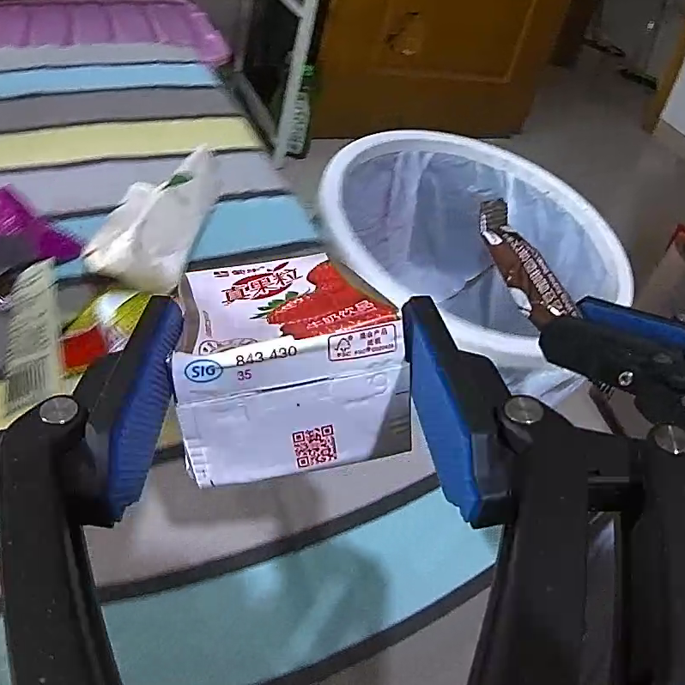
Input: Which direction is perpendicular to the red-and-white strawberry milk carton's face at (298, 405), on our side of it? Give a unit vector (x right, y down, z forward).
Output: x=0.21, y=0.44, z=-0.87
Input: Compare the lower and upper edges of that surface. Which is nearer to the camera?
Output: Upper
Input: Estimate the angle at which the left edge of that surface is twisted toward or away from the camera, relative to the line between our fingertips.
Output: Toward by 6°
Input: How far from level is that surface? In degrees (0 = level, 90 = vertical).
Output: 63°
